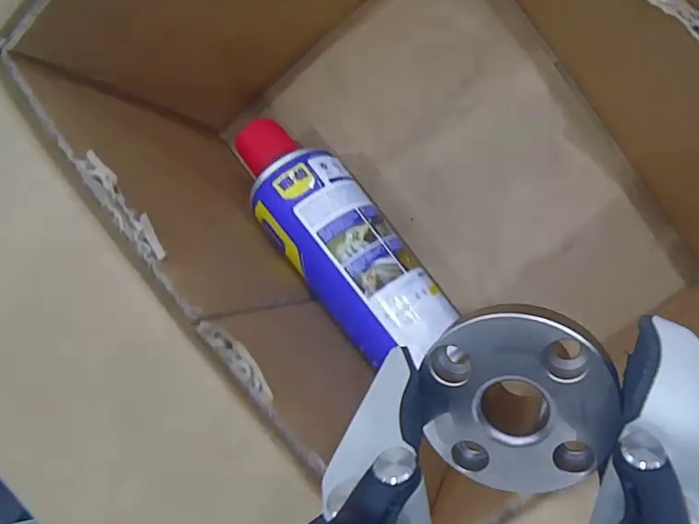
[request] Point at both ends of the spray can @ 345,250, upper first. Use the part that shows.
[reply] 249,123 and 425,356
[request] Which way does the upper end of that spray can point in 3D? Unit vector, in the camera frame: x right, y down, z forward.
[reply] (-0.56, -0.78, 0.27)
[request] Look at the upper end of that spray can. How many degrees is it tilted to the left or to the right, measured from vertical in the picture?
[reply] left by 37°
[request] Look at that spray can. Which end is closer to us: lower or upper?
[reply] lower
